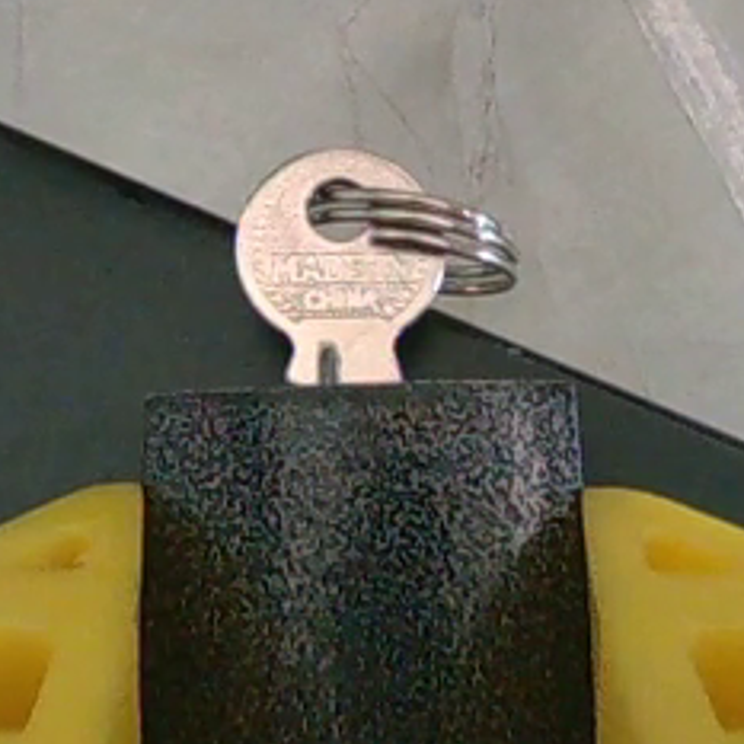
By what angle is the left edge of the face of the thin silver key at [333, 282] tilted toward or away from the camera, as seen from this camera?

3 degrees toward the camera

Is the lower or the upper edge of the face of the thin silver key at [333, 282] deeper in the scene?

The upper edge

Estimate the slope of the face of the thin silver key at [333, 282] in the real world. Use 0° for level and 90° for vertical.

7 degrees

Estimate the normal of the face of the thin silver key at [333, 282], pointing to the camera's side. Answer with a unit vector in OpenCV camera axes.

(0.08, -0.26, -0.96)

